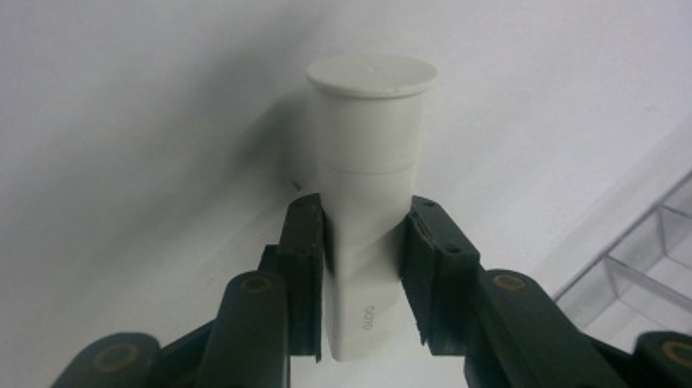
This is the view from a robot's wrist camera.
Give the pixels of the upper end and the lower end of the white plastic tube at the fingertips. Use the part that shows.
column 371, row 55 and column 363, row 361
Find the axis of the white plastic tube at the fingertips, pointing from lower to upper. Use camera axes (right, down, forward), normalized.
x=-0.01, y=-0.87, z=-0.49
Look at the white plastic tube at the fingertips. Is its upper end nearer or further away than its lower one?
Nearer
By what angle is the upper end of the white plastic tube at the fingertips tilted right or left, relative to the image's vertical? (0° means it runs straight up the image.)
1° right
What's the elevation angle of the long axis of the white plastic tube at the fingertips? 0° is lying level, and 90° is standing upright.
3°
